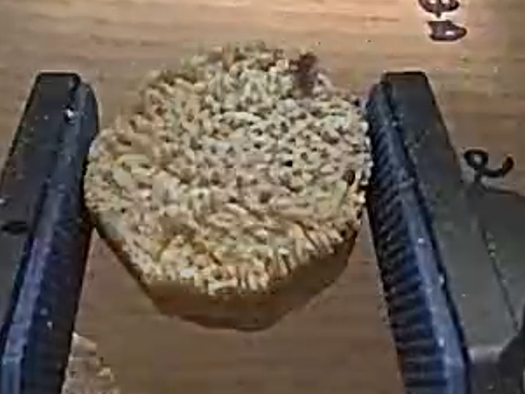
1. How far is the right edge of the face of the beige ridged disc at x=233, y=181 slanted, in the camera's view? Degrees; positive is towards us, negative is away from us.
-1
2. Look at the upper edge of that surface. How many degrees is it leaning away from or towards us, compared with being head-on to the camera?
Away by 22°
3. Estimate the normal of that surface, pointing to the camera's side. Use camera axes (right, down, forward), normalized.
(0.03, -0.36, -0.93)
